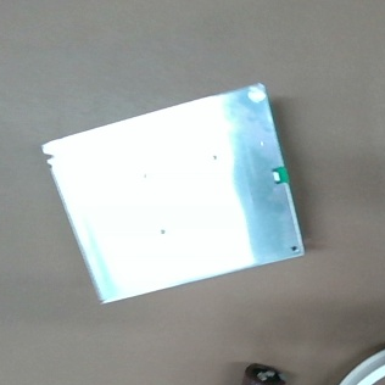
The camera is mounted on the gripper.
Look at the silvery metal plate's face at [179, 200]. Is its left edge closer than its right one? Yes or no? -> no
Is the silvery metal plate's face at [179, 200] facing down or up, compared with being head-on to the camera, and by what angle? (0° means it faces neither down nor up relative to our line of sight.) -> down by 7°
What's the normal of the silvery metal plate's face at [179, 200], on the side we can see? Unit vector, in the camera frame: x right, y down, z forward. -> x=-0.18, y=0.10, z=-0.98
